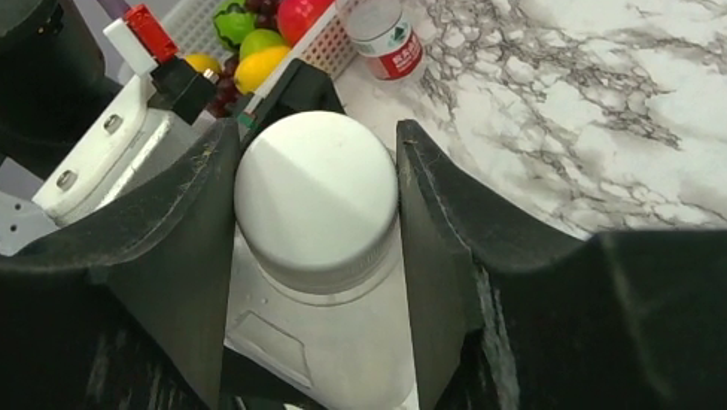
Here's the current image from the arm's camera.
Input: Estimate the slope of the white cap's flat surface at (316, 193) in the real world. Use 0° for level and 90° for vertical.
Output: 27 degrees
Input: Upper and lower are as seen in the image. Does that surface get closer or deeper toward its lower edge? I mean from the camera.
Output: closer
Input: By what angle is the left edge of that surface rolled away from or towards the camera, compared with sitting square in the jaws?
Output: 0 degrees
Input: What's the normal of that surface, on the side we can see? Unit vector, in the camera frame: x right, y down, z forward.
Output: [0.02, -0.37, -0.93]
